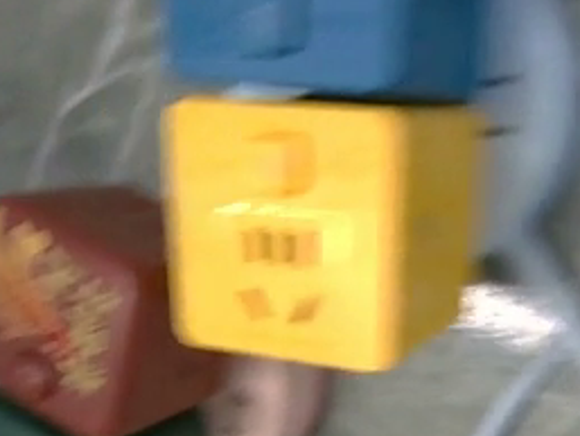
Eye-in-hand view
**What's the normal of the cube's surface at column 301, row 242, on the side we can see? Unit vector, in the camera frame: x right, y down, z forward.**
[-0.50, 0.11, -0.86]

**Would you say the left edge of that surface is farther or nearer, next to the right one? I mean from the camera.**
Farther.

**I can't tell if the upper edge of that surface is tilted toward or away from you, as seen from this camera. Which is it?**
Toward me.

